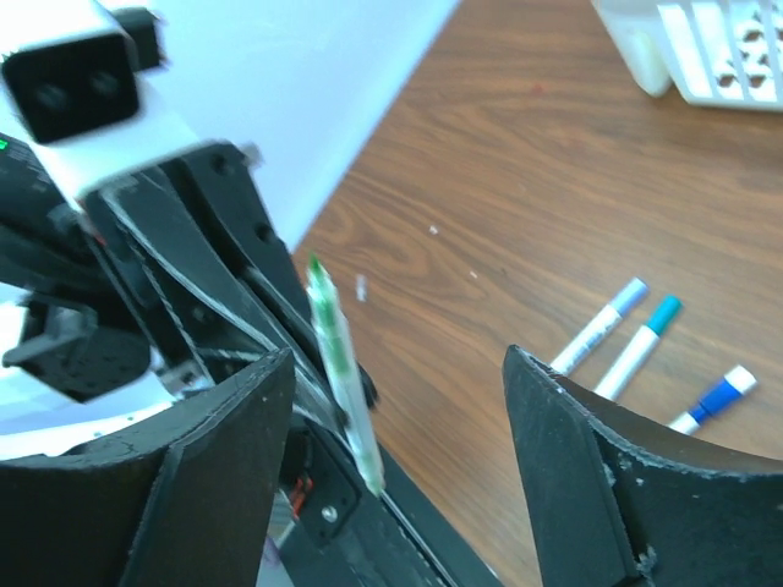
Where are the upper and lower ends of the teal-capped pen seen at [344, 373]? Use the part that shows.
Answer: [312, 256] and [378, 495]
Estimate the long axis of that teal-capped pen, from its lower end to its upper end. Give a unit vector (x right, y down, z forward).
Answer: [-0.12, -0.77, -0.63]
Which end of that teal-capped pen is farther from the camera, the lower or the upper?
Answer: The lower end.
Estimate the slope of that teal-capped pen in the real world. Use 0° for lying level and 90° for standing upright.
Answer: 53 degrees.
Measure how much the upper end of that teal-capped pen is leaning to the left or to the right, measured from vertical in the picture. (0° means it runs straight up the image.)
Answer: 15 degrees to the left.
